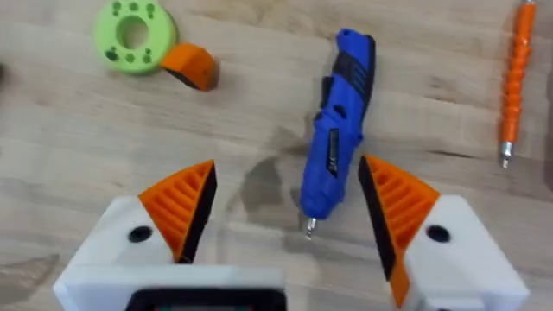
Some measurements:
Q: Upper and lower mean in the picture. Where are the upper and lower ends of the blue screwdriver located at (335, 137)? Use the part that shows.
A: (363, 31) and (308, 238)
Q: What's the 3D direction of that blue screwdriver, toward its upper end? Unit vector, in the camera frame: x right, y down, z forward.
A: (0.27, -0.96, 0.04)
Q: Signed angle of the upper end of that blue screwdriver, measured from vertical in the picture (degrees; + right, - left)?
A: 15
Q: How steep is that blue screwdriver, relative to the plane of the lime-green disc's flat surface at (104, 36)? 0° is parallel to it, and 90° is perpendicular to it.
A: 3°.
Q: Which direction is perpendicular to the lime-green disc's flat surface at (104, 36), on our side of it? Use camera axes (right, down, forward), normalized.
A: (-0.03, 0.00, -1.00)
